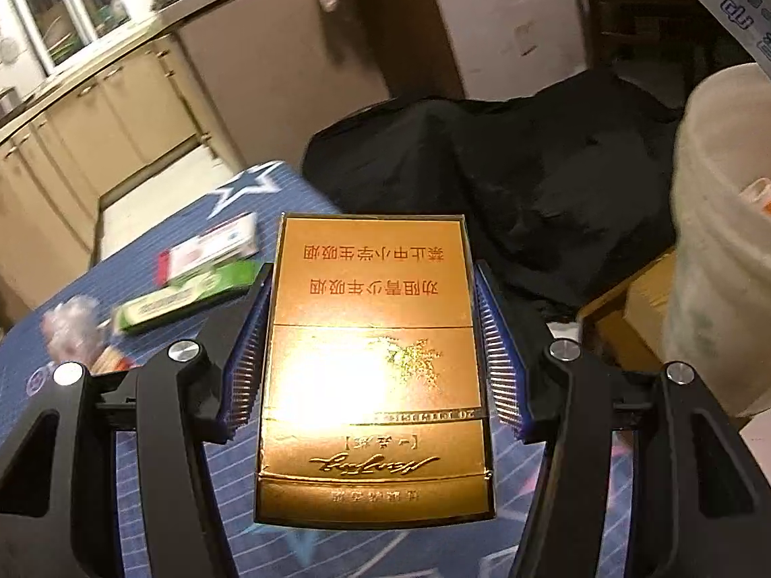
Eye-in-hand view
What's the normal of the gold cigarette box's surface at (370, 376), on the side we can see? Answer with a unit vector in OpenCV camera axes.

x=0.09, y=-0.41, z=-0.91

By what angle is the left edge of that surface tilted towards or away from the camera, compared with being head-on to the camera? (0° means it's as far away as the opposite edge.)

3 degrees towards the camera

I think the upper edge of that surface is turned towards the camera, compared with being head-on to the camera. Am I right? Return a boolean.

false

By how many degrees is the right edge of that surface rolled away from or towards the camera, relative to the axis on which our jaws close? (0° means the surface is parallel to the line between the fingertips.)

3 degrees away from the camera

